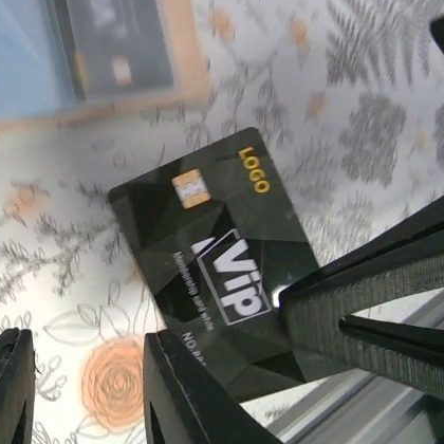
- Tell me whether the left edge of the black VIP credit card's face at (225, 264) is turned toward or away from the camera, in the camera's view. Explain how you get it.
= Normal (right, down, forward): x=0.15, y=0.17, z=-0.97
Result: Toward.
